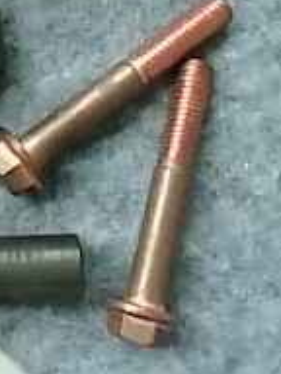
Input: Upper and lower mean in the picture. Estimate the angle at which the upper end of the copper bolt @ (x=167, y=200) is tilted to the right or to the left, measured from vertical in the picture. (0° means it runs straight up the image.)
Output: Right by 12 deg.
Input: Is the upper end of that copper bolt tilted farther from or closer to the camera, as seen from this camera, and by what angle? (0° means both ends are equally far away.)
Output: Farther by 6 deg.
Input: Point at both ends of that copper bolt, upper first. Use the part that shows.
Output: (x=198, y=58) and (x=137, y=344)
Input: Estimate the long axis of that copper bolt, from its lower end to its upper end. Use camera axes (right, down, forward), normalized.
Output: x=0.21, y=-0.97, z=0.11
